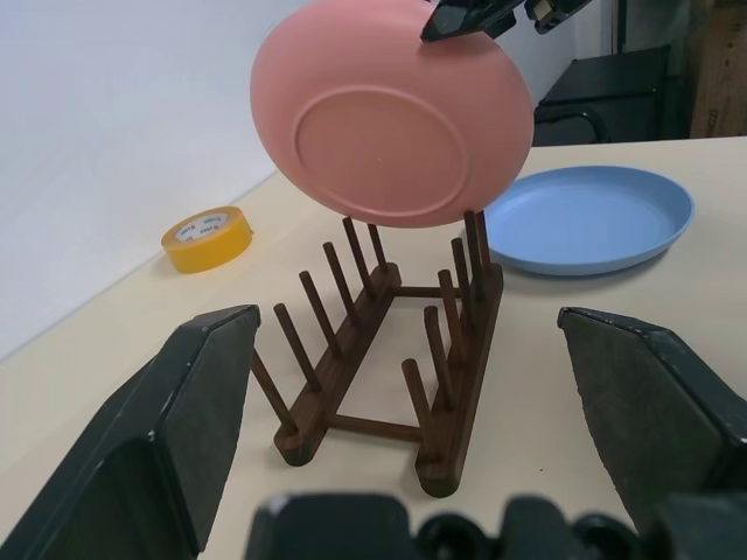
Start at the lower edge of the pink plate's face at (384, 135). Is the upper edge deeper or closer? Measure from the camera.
Closer.
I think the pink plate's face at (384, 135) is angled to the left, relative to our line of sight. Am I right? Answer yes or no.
Yes.
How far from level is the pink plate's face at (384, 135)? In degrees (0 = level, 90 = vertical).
72°.
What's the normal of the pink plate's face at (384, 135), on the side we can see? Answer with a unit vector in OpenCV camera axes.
x=-0.23, y=0.81, z=-0.53
